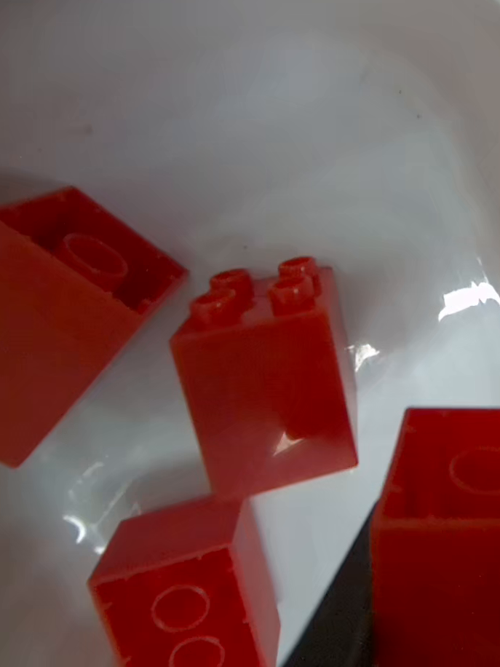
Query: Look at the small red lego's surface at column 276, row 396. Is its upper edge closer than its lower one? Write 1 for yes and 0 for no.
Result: 1
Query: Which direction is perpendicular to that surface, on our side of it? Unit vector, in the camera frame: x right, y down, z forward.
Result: (-0.15, 0.36, -0.92)
